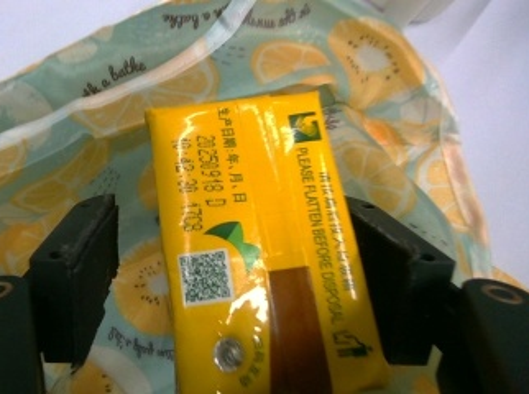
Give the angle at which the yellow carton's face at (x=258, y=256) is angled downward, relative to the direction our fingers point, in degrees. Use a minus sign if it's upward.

-29

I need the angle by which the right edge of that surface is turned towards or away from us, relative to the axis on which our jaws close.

3 deg away.

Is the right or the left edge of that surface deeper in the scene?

Right.

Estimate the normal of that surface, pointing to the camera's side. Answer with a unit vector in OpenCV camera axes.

(0.26, -0.20, -0.95)

